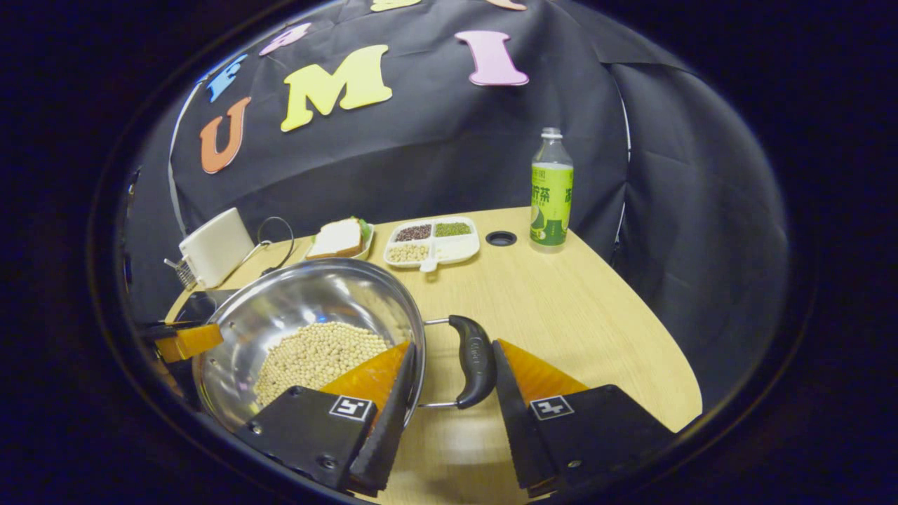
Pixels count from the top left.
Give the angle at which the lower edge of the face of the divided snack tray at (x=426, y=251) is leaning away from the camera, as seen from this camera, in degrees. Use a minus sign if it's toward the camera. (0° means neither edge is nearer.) -58
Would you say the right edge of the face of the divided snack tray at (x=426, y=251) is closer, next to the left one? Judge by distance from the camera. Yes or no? yes
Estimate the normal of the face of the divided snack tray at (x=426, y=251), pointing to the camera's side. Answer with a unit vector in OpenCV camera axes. [-0.12, -0.84, -0.54]
